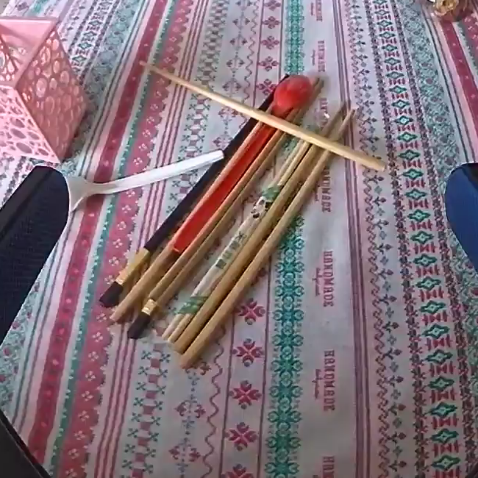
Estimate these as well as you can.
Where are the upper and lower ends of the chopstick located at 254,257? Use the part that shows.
327,147 and 175,363
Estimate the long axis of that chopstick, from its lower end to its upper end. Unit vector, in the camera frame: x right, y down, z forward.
[0.55, -0.78, 0.30]
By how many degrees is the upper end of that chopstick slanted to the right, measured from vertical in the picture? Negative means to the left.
35
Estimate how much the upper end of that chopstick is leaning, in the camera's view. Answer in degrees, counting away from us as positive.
18
